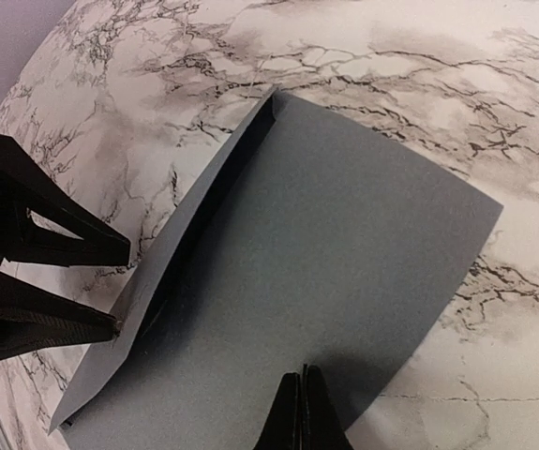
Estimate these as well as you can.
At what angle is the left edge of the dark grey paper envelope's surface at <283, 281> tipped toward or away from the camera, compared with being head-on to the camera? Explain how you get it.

Normal (right, down, forward): [-0.36, -0.29, -0.88]
Result: Away by 19 degrees

